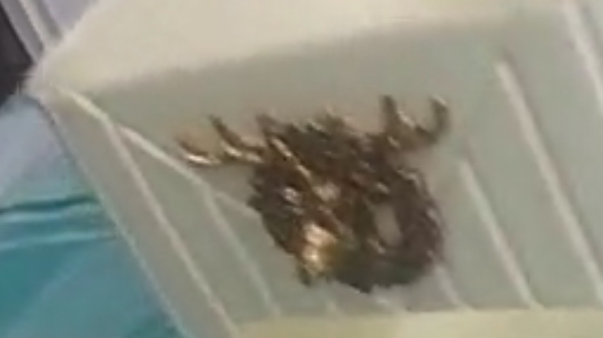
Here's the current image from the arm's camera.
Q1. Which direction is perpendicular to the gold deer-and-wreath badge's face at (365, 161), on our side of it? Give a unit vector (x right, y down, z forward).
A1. (-0.50, 0.60, -0.63)

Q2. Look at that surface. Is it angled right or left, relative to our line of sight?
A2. Left

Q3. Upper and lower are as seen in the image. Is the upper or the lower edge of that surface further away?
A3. Lower

